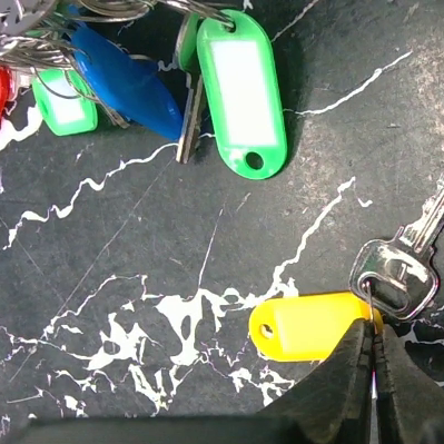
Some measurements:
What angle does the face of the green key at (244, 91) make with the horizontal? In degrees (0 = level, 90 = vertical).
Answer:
26°.
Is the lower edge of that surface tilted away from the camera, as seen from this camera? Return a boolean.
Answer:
True
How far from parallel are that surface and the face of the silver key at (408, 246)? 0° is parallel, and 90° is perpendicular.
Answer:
29°.
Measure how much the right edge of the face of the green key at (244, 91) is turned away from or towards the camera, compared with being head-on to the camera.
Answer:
17° towards the camera.
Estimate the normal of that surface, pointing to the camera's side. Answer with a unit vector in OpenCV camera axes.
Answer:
x=-0.31, y=0.41, z=-0.86
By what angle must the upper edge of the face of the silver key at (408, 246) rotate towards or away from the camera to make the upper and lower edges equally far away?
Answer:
Turn it 4° away from the camera.
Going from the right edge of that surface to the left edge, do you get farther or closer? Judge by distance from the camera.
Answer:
Farther.
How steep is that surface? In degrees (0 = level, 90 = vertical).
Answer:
3°.
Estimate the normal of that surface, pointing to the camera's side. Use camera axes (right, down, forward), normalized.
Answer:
x=-0.63, y=0.04, z=-0.78
